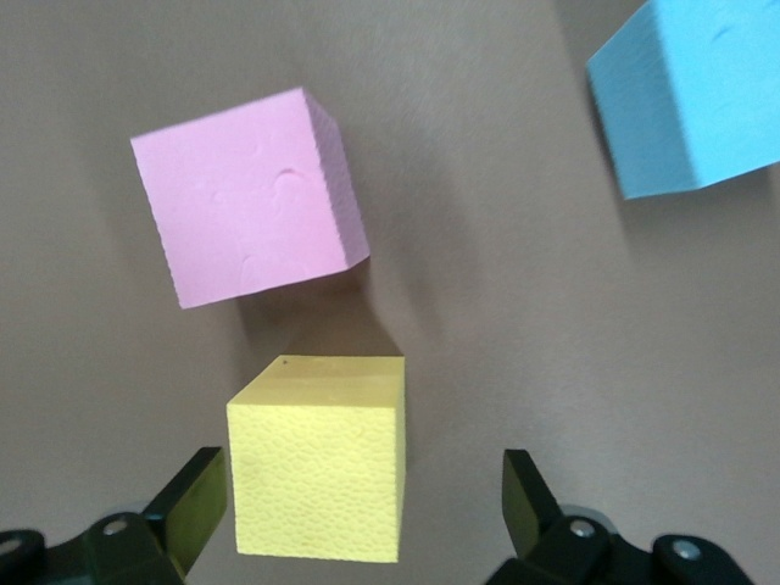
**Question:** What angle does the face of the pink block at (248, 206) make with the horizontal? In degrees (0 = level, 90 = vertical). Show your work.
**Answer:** Normal (right, down, forward): [-0.07, 0.16, -0.98]
Up: [-0.08, 0.15, -0.99]
Result: 0°

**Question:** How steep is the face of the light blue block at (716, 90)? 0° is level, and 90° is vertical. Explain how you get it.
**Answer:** Normal (right, down, forward): [-0.13, 0.16, -0.98]
Up: [-0.08, 0.15, -0.99]
Result: 3°

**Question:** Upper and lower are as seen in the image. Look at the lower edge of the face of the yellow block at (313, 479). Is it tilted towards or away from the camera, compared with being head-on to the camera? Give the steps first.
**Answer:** Normal (right, down, forward): [-0.06, 0.15, -0.99]
Result: Away

